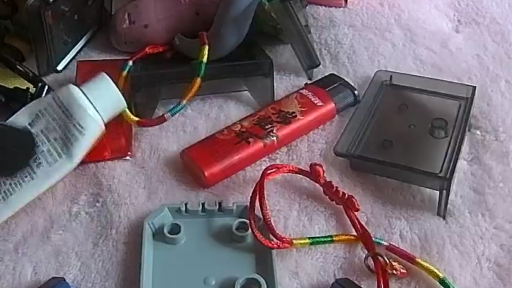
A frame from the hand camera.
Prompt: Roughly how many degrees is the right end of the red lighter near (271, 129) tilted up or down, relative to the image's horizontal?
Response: Up by 29 degrees.

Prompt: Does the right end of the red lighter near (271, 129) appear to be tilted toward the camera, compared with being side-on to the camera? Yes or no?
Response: No.

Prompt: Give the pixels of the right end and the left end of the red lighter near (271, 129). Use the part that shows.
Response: (353, 83) and (189, 175)

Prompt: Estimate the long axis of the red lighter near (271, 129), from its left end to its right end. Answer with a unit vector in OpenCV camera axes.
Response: (0.79, -0.44, 0.42)

